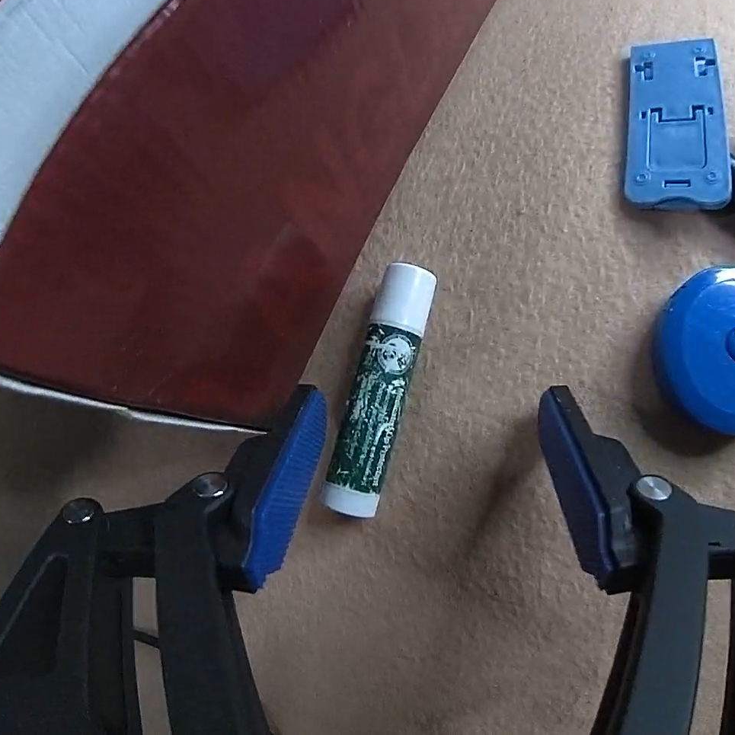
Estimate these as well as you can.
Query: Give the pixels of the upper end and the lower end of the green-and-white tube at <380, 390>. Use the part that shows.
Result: <416, 264> and <346, 516>
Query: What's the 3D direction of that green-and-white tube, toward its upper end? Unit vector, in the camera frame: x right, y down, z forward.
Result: x=0.27, y=-0.96, z=0.08
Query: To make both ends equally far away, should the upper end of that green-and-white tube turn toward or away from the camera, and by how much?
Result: Turn it 3 deg toward the camera
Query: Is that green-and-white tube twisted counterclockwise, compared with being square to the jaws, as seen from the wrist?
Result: Nope
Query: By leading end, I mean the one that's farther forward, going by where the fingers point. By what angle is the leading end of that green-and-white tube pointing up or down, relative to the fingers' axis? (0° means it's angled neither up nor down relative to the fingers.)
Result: 57 deg up
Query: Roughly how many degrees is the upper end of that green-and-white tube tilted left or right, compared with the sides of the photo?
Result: 15 deg right
